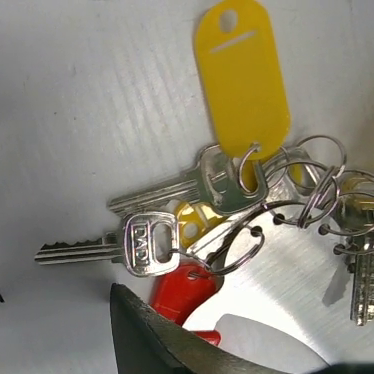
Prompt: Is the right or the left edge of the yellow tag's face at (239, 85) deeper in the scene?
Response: Right

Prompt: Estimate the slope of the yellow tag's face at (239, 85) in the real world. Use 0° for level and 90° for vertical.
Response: 4 degrees

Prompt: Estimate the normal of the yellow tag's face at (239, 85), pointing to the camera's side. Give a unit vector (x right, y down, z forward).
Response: x=0.20, y=0.15, z=-0.97

